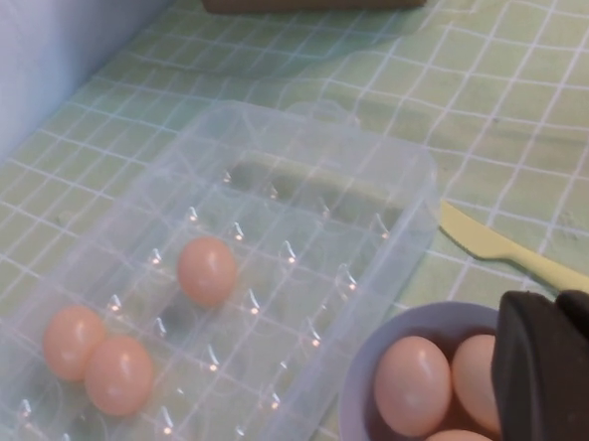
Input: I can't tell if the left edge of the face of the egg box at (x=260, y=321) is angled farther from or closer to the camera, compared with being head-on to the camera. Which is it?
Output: Farther from the camera.
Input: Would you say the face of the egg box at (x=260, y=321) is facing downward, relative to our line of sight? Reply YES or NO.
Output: NO
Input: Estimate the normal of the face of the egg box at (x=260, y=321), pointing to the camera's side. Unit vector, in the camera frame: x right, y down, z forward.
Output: [-0.32, -0.61, -0.73]
